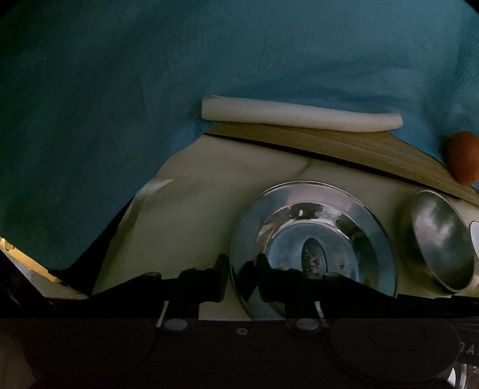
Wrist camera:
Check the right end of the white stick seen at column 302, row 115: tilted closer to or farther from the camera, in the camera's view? farther
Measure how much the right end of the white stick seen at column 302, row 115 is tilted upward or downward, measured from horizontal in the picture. 6 deg down
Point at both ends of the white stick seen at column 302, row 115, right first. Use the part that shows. column 401, row 132 and column 201, row 111
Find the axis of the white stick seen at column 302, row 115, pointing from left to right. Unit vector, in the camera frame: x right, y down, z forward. (0.99, -0.04, 0.15)
